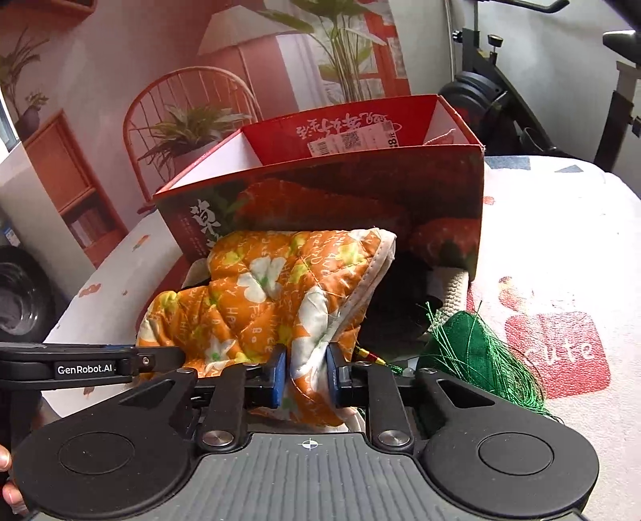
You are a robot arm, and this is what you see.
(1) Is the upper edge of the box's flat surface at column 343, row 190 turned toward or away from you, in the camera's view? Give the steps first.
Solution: Normal (right, down, forward): (-0.23, 0.65, -0.72)
Result: Toward
